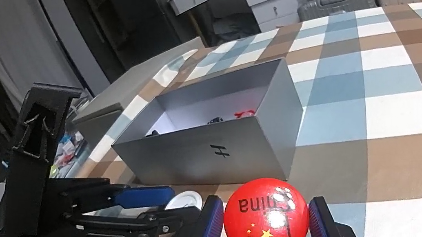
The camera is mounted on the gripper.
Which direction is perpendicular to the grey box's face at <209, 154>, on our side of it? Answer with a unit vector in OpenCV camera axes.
x=-0.40, y=0.60, z=-0.70
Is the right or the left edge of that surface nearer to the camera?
Right.
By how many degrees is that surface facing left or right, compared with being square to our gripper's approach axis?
15 degrees left.
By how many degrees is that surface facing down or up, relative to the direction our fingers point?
27 degrees down.
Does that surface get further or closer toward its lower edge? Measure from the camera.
Further.
